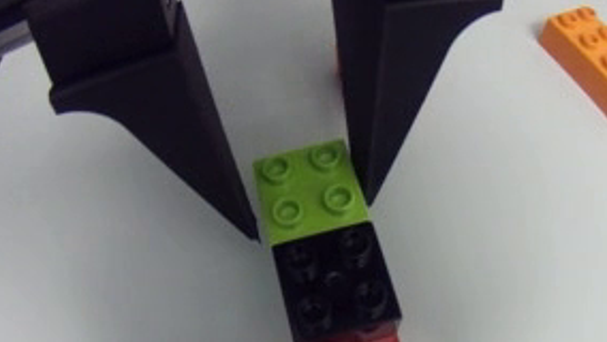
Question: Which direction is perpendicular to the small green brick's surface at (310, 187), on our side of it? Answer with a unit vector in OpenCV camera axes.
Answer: (-0.10, -0.49, -0.87)

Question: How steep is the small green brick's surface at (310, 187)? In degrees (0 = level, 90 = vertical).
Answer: 2°

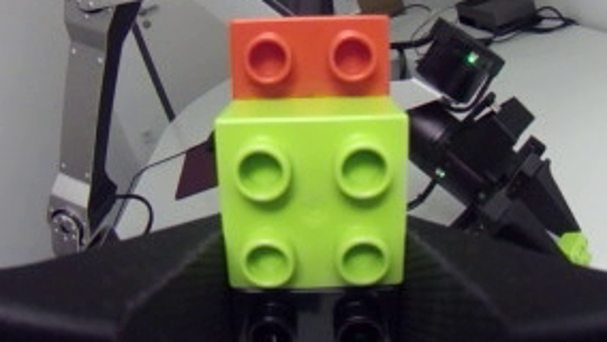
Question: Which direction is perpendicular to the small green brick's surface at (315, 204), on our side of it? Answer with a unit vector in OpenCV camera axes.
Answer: (-0.04, 0.15, -0.99)

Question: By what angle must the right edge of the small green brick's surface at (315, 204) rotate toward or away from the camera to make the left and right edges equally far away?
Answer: turn it away from the camera by 1°

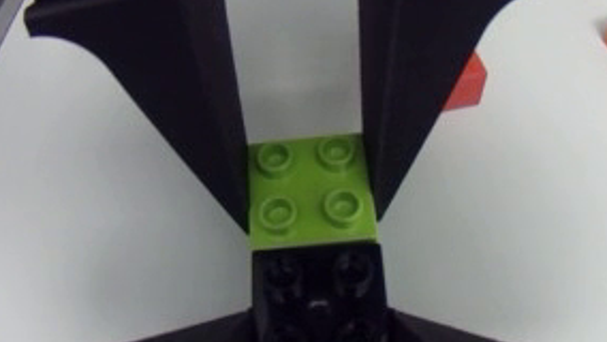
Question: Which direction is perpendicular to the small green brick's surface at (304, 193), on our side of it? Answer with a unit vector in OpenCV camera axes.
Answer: (-0.07, -0.50, -0.86)

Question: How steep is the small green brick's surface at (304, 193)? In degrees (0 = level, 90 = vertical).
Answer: 2°

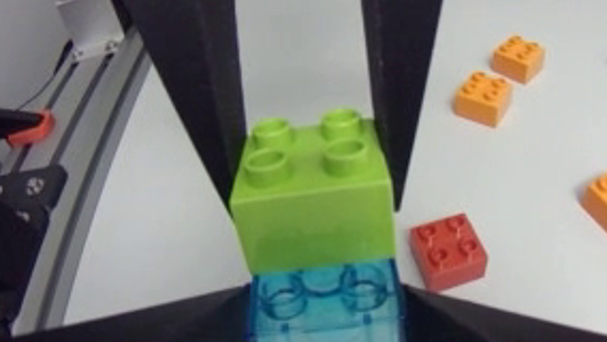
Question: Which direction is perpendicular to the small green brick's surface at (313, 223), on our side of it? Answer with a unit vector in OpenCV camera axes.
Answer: (-0.03, 0.44, -0.90)

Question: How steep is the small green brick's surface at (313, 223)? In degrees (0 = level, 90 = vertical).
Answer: 71°

